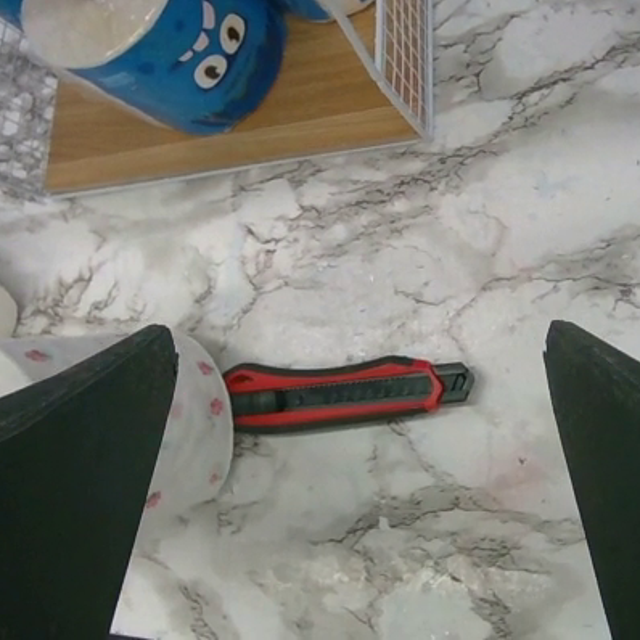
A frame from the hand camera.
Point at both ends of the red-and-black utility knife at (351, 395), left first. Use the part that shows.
(225, 408) and (474, 381)
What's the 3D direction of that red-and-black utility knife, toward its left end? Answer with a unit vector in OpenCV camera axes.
x=-0.90, y=0.13, z=0.41
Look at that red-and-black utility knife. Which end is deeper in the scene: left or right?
The left end.
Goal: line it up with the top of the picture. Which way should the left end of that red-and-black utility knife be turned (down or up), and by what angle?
Turn it up by 6°.
